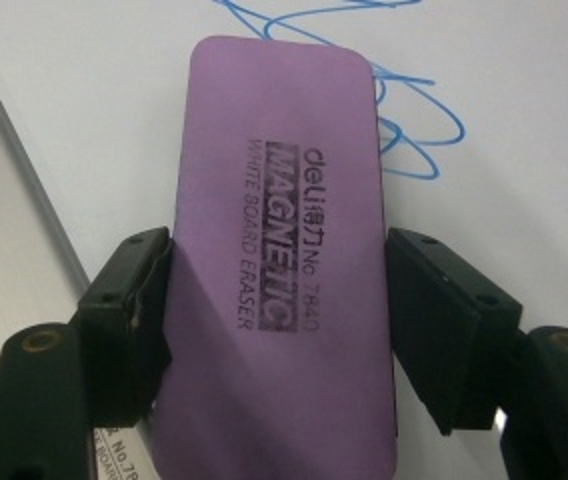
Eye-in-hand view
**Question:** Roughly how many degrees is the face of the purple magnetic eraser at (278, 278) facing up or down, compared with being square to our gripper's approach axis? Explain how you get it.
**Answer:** Normal (right, down, forward): (0.13, -0.29, -0.95)
Fingers: (-0.11, -0.31, 0.94)
Result: up by 35°

